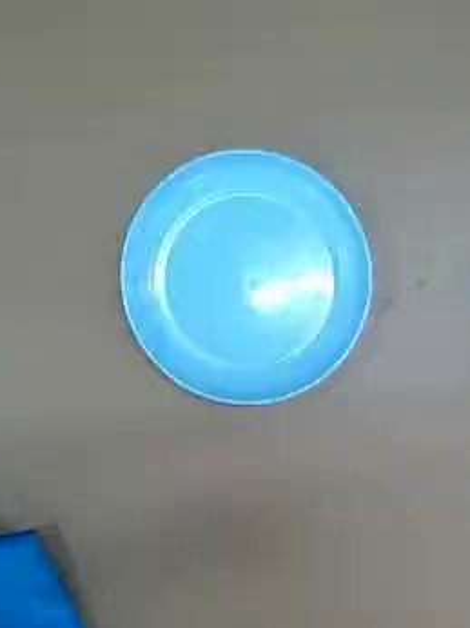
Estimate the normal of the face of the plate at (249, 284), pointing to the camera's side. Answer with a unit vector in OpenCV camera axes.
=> (-0.11, -0.07, -0.99)
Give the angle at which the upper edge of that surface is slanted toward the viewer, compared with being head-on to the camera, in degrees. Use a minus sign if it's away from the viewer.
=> -6
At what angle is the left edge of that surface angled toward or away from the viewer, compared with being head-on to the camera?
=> away from the viewer by 5°
